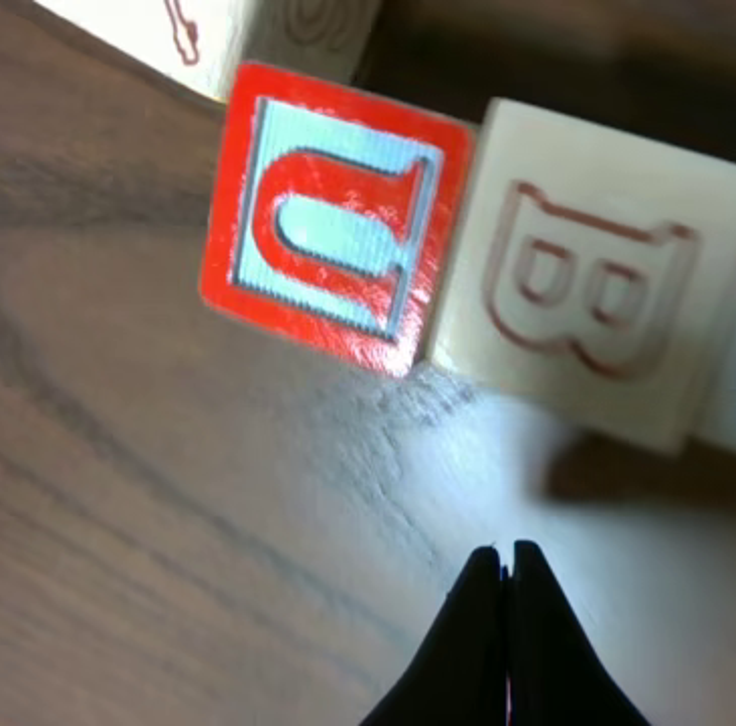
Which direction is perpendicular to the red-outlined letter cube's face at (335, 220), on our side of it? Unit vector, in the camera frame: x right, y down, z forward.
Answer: x=-0.44, y=0.23, z=-0.87
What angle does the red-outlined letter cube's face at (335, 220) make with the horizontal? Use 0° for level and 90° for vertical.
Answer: 1°
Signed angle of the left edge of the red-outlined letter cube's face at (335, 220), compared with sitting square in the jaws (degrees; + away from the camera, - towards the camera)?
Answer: 15
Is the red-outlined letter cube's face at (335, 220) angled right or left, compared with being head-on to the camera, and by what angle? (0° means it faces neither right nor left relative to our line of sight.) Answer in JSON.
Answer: {"direction": "left", "degrees": 29}
